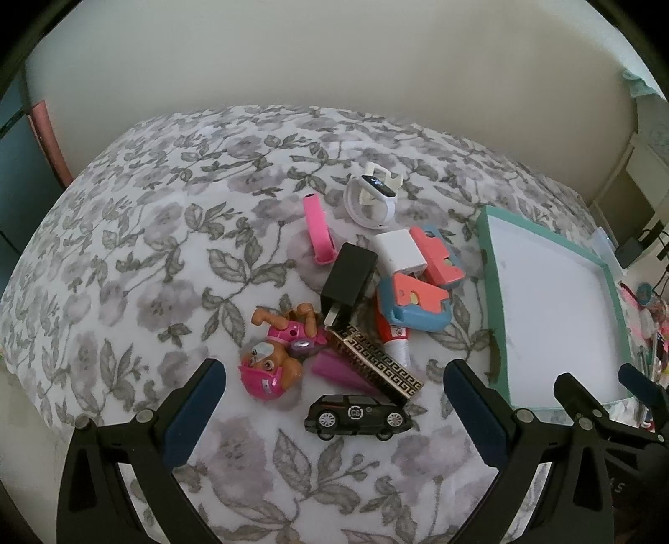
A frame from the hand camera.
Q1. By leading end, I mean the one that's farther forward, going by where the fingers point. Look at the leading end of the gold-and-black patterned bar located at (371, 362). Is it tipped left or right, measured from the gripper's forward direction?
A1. Left.

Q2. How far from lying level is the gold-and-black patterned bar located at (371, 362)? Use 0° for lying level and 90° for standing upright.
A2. 12°.

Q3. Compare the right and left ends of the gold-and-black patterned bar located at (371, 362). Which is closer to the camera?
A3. The right end.

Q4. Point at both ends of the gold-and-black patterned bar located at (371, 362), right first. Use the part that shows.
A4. (412, 399) and (331, 325)

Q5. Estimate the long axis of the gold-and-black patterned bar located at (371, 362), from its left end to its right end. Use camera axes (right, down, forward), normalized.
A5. x=0.66, y=0.52, z=-0.54

